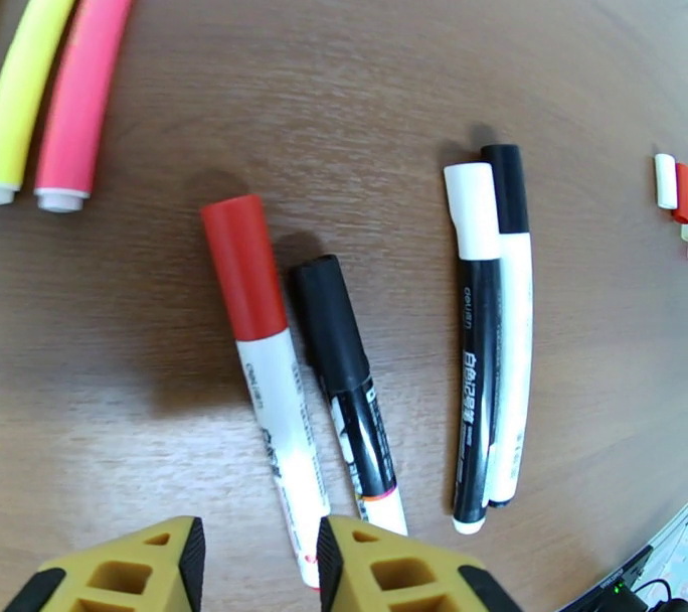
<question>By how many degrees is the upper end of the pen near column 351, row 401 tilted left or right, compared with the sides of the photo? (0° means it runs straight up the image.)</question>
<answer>17 deg left</answer>
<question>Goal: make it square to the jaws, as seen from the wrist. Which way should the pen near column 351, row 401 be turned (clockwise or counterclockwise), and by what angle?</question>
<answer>turn it 20 deg clockwise</answer>
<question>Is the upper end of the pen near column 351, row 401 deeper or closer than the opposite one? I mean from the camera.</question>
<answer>closer</answer>
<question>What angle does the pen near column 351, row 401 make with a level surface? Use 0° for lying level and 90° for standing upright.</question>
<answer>2 deg</answer>
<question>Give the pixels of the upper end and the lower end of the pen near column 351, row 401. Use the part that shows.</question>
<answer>column 307, row 261 and column 390, row 538</answer>
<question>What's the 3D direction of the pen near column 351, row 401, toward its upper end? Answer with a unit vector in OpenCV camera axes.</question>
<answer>(-0.29, -0.93, -0.22)</answer>
